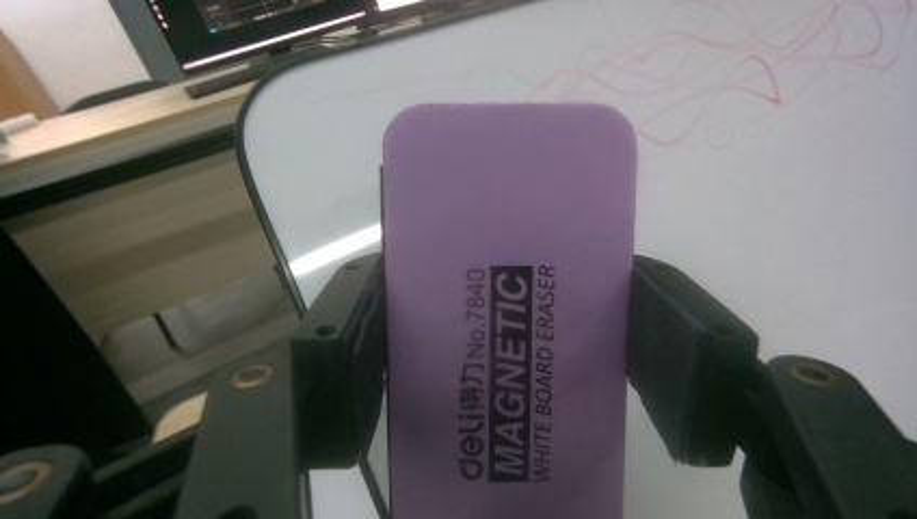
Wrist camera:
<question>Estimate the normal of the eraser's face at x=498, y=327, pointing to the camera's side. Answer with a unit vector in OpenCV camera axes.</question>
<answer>x=-0.03, y=0.02, z=-1.00</answer>
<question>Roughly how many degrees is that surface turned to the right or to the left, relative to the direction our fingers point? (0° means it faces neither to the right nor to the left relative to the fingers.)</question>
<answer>to the left by 1°</answer>
